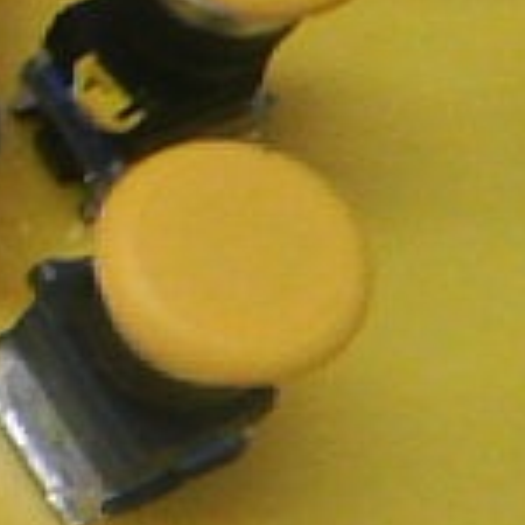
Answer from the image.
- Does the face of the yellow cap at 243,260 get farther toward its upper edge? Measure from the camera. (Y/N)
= Y
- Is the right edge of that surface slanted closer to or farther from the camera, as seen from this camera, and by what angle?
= farther by 23°
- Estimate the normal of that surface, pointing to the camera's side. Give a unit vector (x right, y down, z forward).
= [0.36, -0.43, -0.83]
